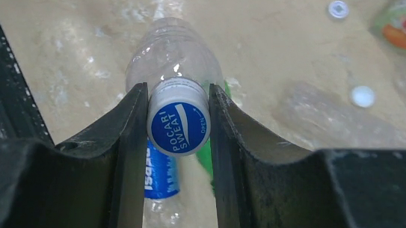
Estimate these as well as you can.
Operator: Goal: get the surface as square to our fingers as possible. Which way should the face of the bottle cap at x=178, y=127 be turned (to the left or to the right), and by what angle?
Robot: Turn it 5° to the left.
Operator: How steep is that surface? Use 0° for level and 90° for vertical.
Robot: 23°.
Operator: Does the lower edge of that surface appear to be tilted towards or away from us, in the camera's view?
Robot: Away from us.
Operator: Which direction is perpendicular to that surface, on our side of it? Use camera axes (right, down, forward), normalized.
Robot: [0.12, 0.38, -0.92]
